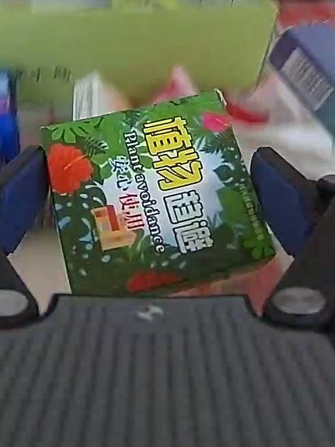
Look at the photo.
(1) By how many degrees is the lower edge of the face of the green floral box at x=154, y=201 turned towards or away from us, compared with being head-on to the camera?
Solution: towards us by 19°
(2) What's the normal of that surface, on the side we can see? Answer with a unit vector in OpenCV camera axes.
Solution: x=0.04, y=-0.29, z=-0.96
